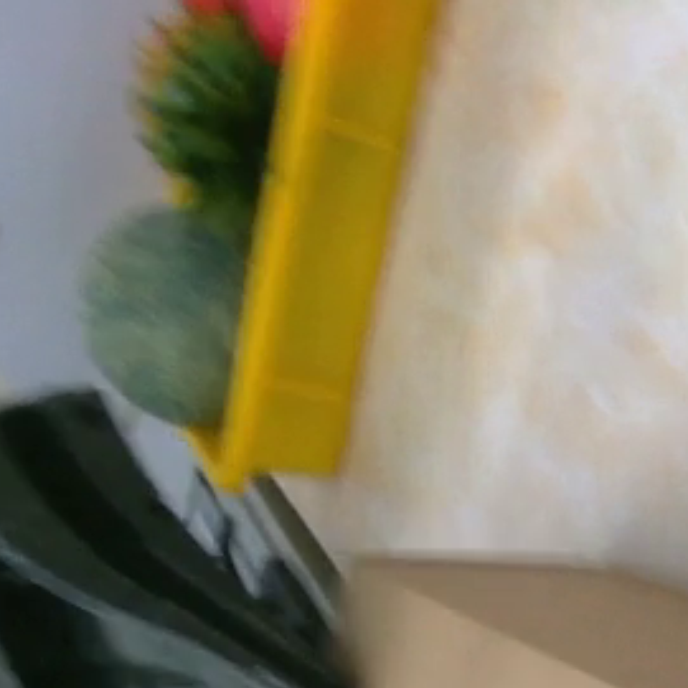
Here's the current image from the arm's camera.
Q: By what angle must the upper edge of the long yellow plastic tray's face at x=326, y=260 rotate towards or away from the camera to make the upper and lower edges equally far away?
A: Turn it 13° away from the camera
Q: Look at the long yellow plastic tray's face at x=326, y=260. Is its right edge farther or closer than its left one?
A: Farther
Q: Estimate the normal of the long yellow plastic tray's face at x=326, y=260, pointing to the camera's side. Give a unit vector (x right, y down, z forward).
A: x=0.49, y=0.25, z=-0.83
